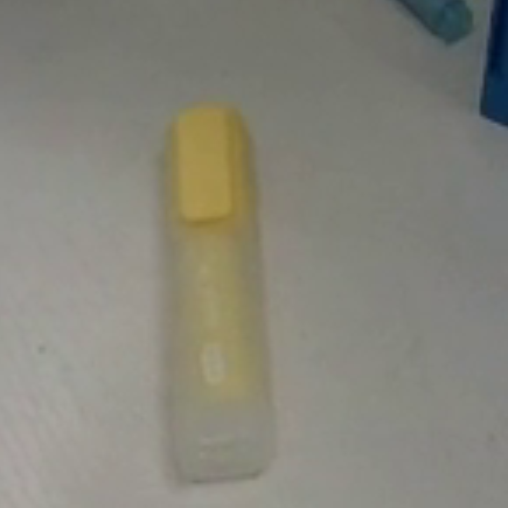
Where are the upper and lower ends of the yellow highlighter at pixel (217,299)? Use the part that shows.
(208,108) and (225,479)
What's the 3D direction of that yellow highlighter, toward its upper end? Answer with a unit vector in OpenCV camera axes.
[-0.06, -0.79, 0.61]
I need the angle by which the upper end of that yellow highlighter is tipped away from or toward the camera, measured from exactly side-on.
37° away from the camera.
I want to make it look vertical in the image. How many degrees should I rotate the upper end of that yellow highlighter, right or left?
Turn it 3° right.
